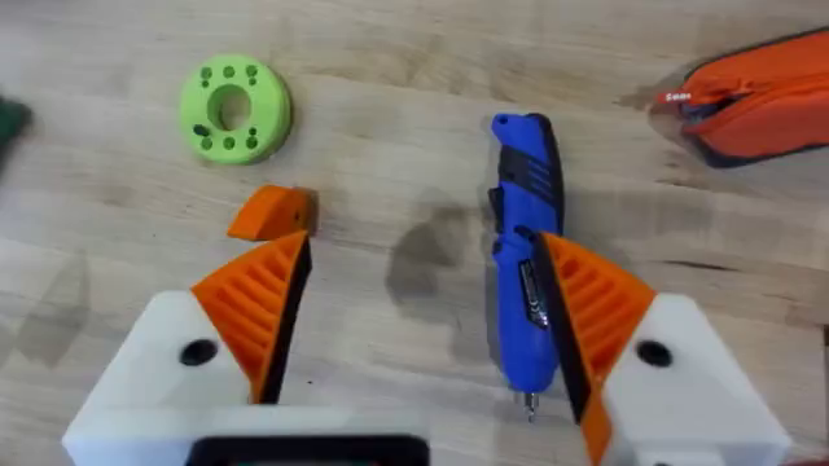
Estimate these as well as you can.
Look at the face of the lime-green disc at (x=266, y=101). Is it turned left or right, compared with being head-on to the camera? left
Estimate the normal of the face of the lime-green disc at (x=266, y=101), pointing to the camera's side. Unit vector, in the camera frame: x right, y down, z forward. [-0.12, 0.01, -0.99]
